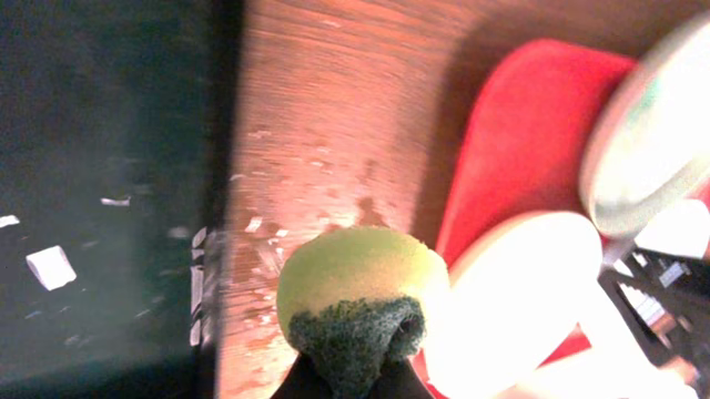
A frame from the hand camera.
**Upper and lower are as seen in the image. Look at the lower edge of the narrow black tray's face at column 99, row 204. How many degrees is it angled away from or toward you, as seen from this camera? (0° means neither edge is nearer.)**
24 degrees away from me

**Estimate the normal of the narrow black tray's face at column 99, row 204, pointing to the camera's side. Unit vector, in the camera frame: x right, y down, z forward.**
[0.41, 0.39, -0.82]

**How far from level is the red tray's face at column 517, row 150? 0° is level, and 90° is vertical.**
1 degree

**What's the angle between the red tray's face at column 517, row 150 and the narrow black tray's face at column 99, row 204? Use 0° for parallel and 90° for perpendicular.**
0 degrees

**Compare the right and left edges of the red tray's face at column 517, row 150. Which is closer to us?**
The left edge

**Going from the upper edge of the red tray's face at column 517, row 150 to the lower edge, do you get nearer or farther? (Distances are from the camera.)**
Farther

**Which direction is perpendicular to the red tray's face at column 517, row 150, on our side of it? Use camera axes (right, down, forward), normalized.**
[0.41, 0.40, -0.82]

